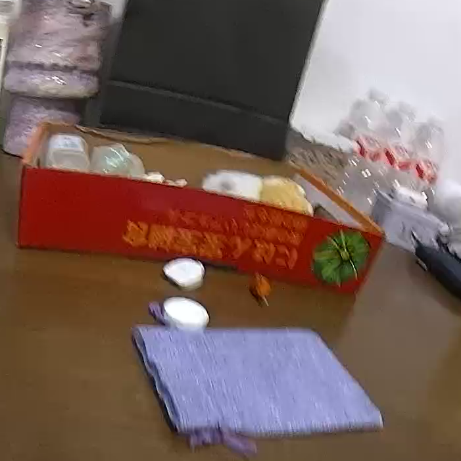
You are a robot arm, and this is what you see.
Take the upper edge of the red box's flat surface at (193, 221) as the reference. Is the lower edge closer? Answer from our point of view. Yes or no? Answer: no
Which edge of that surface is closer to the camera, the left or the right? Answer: the left edge
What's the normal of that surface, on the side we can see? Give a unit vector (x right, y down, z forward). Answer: [0.24, 0.43, -0.87]
